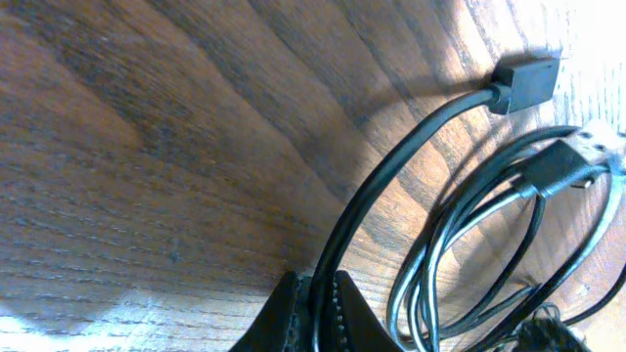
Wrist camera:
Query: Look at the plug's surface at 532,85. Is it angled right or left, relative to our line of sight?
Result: Right
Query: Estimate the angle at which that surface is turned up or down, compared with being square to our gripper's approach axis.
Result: 1 degree down
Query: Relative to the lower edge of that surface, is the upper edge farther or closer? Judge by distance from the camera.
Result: Closer
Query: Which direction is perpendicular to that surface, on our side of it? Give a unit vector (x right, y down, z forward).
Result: (0.51, 0.40, -0.76)
